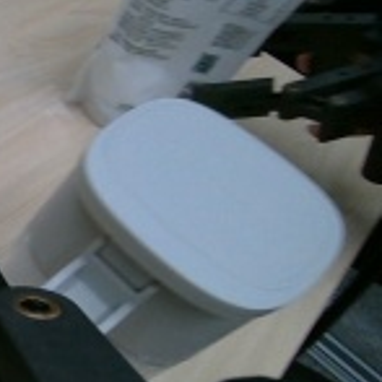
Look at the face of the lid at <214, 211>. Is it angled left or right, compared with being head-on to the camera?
right
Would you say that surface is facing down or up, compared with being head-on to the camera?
up
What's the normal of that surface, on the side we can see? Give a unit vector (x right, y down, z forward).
[0.59, -0.62, -0.52]
